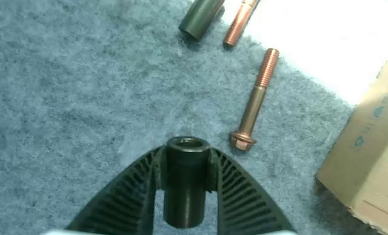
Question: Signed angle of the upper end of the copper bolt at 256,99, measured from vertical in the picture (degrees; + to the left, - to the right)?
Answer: -20

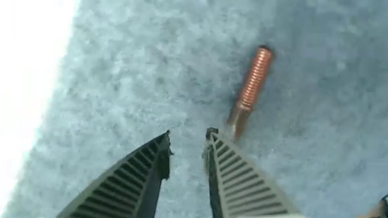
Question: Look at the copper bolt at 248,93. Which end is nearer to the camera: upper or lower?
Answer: upper

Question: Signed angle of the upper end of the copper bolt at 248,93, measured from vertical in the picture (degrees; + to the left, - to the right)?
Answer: -22

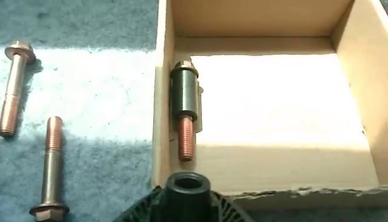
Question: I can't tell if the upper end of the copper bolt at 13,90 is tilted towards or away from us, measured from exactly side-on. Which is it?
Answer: away

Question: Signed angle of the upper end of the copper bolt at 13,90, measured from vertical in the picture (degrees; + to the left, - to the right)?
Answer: -12

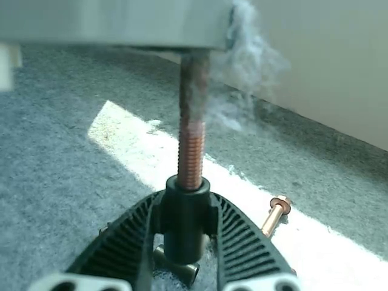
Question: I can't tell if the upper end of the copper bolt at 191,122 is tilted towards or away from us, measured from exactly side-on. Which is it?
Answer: towards

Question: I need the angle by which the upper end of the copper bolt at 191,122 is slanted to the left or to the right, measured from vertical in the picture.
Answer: right by 2 deg

